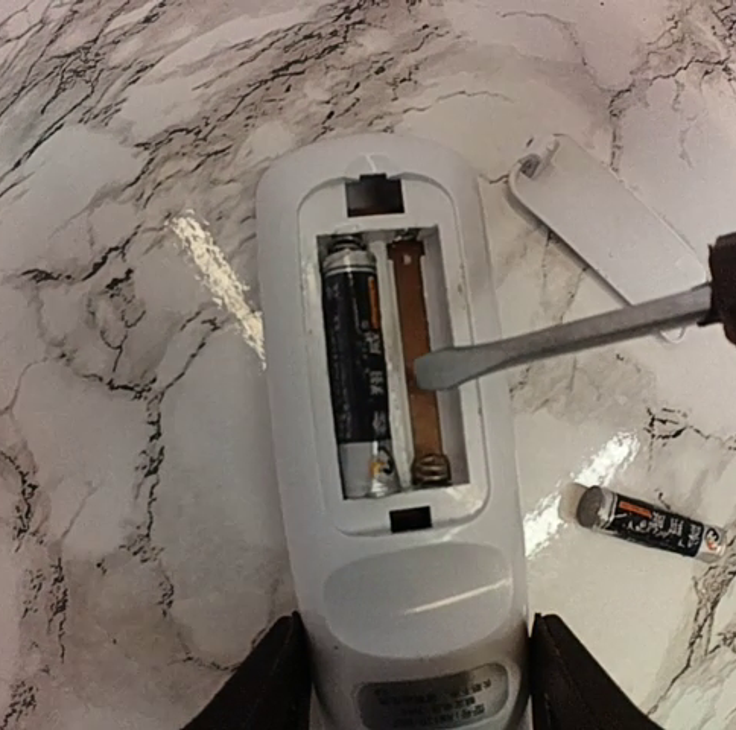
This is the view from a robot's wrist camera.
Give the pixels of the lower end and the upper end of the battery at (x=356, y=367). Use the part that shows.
(x=371, y=497) and (x=343, y=236)
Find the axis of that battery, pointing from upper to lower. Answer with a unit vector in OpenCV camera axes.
x=0.11, y=0.99, z=-0.09
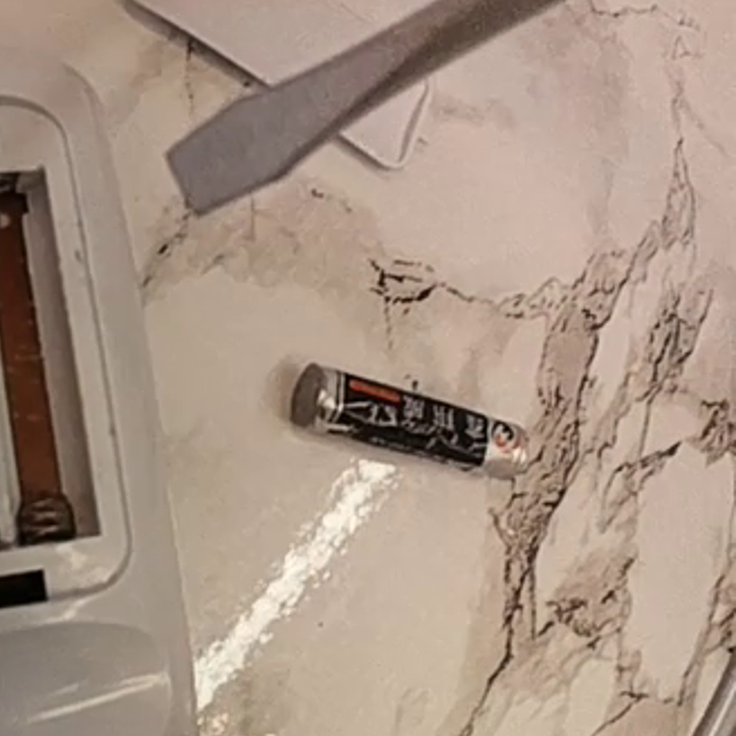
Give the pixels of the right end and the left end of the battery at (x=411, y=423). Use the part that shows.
(x=527, y=459) and (x=294, y=388)
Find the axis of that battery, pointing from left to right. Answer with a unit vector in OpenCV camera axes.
x=0.85, y=0.26, z=0.46
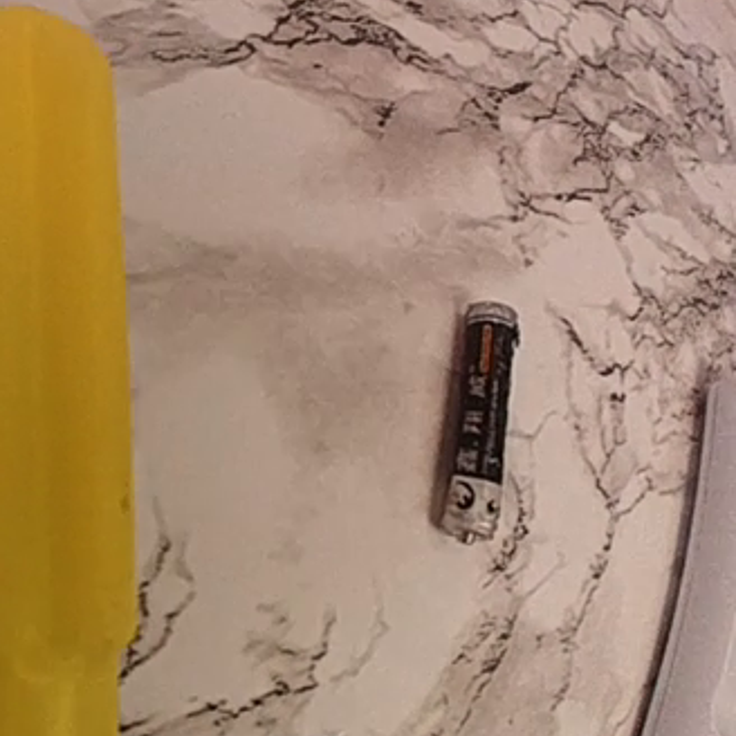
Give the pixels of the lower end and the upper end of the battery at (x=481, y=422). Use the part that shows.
(x=465, y=542) and (x=491, y=301)
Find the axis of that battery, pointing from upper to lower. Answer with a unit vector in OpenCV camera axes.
x=-0.14, y=0.94, z=-0.32
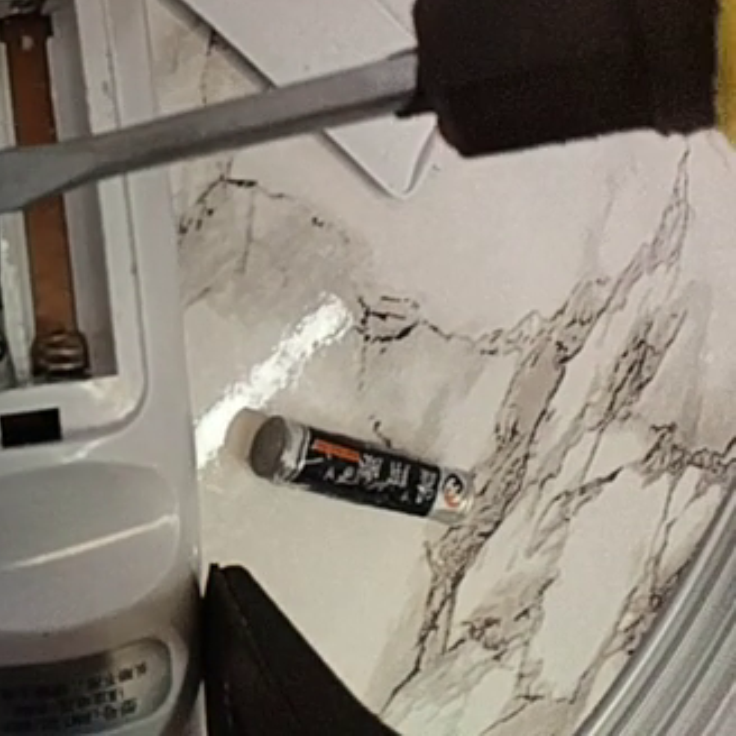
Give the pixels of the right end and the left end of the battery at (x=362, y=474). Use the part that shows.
(x=473, y=501) and (x=252, y=444)
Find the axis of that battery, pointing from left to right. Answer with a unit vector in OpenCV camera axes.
x=0.77, y=0.27, z=0.58
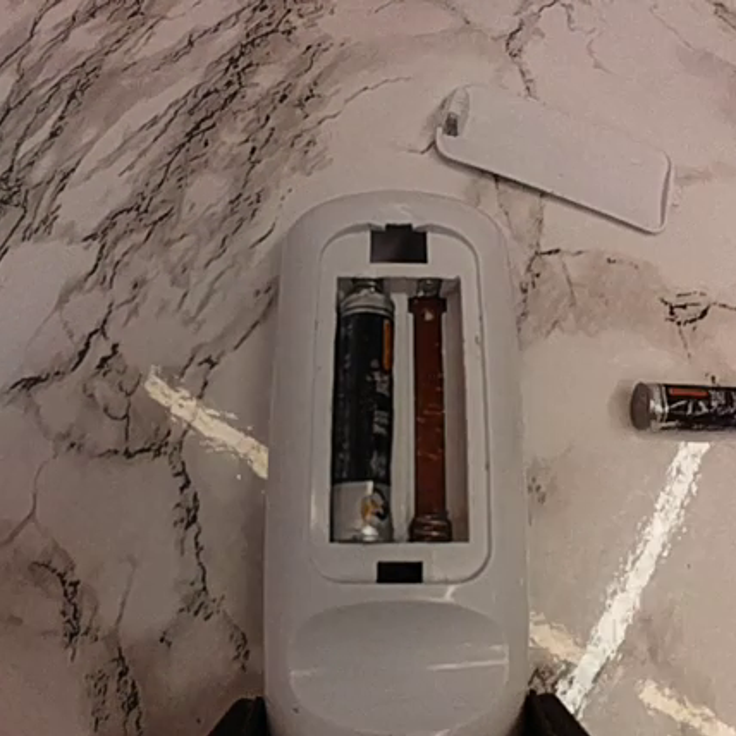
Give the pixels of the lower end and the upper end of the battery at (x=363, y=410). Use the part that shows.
(x=360, y=541) and (x=366, y=279)
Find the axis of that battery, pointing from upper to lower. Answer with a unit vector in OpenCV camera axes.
x=-0.02, y=0.94, z=-0.35
